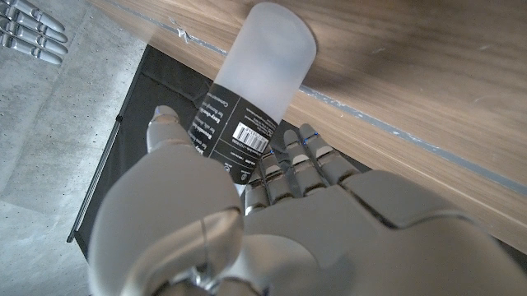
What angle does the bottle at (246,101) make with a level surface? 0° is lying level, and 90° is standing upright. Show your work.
Ends: upper (292,12); lower (208,176)
Axis, lower to upper (right, down, forward): (0.48, -0.88, 0.06)
Up: (-0.51, 0.86, 0.02)
Result: 85 degrees.

